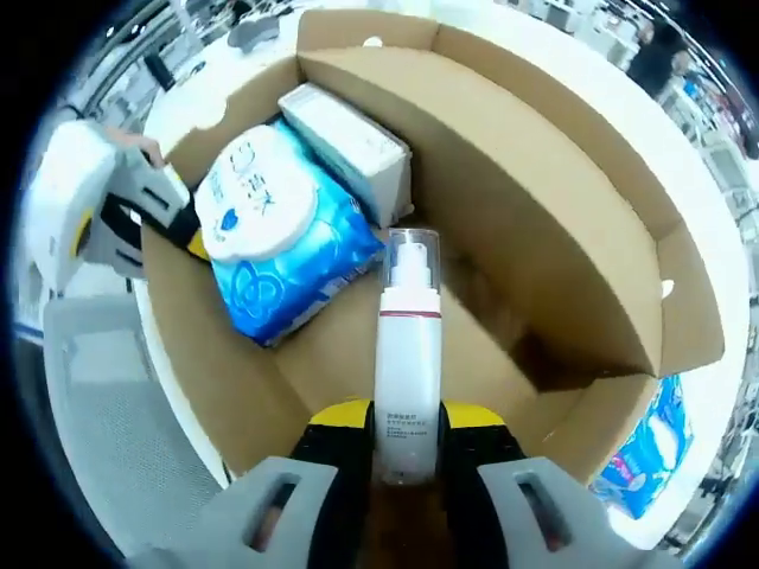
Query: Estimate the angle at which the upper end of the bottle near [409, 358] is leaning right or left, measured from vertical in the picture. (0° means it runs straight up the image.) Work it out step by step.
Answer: Ends: upper [409, 228]; lower [406, 486]
Result: 1 deg right
